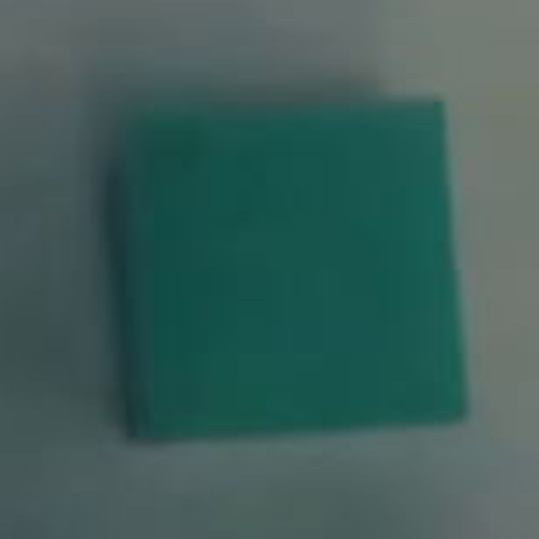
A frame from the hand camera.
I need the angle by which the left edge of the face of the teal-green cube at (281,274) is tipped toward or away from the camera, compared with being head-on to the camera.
toward by 6 deg
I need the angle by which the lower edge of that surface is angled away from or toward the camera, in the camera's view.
toward by 6 deg
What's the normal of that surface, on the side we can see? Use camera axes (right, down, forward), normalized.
(0.10, -0.11, -0.99)
